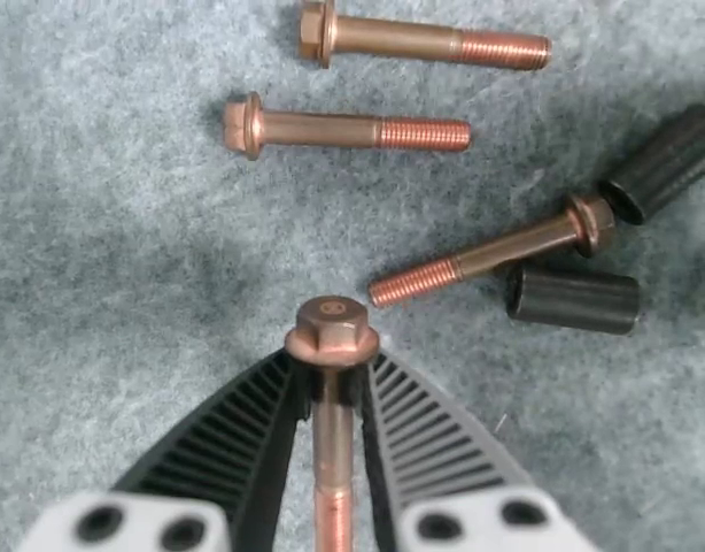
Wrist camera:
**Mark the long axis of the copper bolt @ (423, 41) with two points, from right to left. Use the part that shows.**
(550, 56) and (300, 28)

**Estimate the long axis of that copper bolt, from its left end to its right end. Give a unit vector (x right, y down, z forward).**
[0.99, 0.09, 0.07]

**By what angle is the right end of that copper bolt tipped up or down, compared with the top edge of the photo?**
6 degrees down.

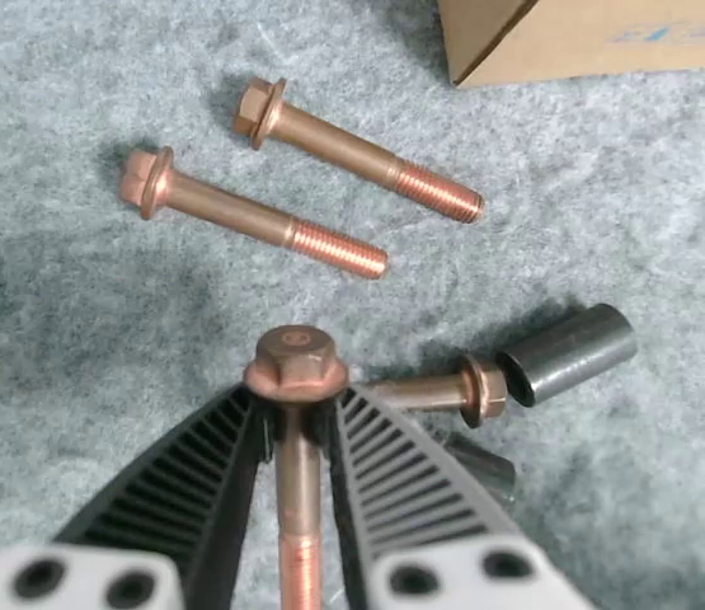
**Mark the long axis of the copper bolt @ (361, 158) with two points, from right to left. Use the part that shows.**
(482, 214) and (240, 102)

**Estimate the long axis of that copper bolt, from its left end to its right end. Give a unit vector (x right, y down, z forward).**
[0.89, 0.36, 0.28]

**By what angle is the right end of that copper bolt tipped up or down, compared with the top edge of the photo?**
25 degrees down.

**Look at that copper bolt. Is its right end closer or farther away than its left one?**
Farther away.

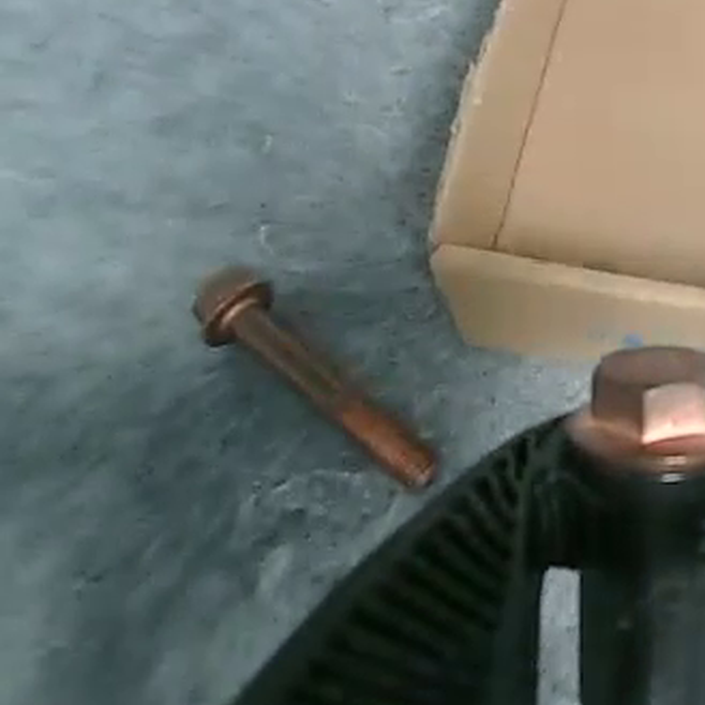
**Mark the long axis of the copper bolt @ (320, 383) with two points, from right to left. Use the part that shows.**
(432, 478) and (201, 282)

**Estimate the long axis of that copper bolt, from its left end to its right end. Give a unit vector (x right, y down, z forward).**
[0.69, 0.62, -0.36]

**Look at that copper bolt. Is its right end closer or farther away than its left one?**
Closer.

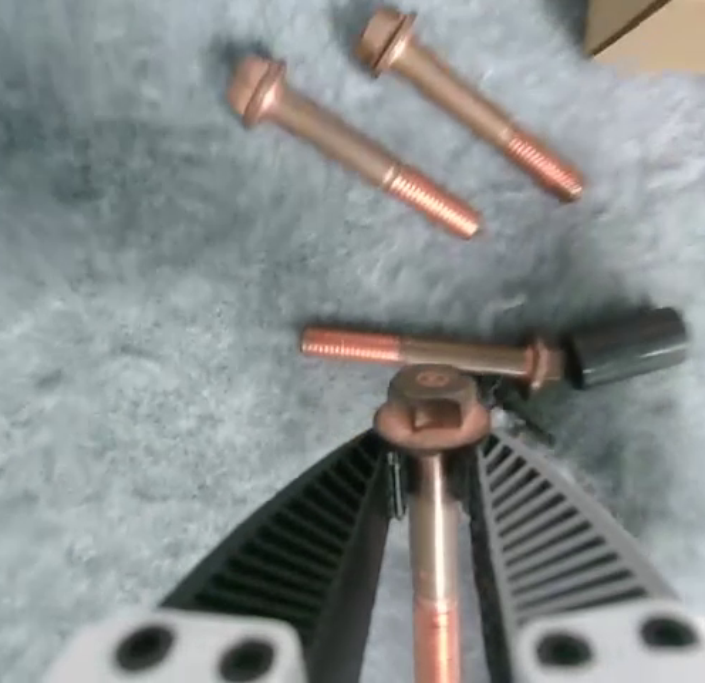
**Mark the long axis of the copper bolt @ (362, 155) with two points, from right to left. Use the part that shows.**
(478, 228) and (233, 74)

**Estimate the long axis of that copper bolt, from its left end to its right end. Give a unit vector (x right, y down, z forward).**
[0.87, 0.46, 0.20]

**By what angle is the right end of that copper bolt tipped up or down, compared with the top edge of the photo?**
32 degrees down.

